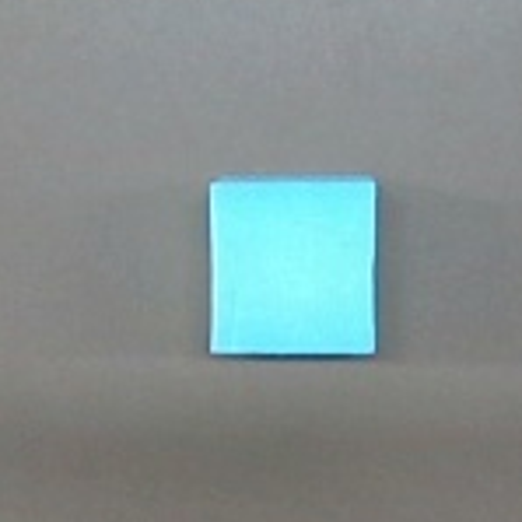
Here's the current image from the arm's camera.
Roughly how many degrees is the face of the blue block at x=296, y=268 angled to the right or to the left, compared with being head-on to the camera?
to the left by 3 deg
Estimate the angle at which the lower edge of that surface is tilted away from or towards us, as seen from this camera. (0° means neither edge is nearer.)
away from us by 6 deg
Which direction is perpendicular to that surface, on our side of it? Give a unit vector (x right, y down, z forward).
(-0.07, 0.09, -0.99)
